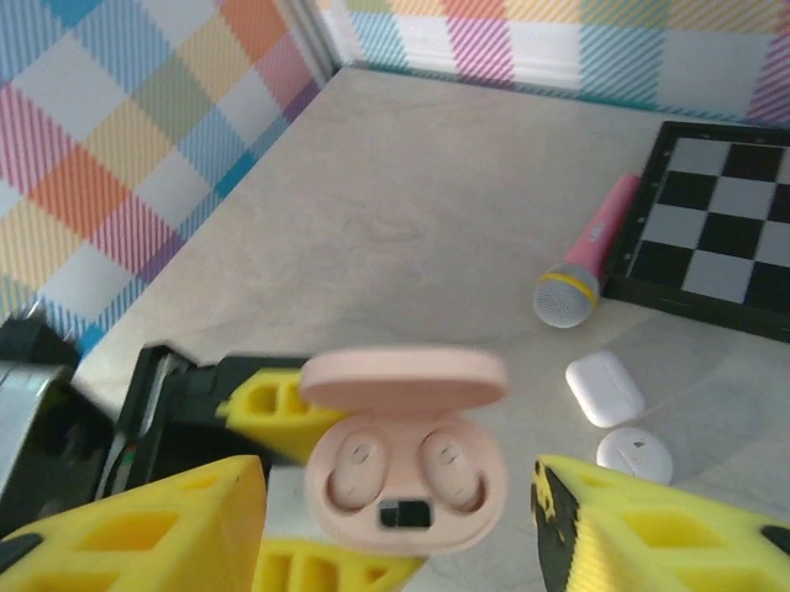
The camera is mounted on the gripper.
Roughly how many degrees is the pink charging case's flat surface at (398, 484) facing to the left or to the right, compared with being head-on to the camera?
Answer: to the left by 3°
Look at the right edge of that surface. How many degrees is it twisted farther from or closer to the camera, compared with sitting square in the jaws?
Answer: closer to the camera by 3°
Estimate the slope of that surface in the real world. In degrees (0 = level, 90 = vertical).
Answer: 16°
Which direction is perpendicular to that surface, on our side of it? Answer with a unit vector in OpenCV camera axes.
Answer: (-0.05, -0.47, -0.88)
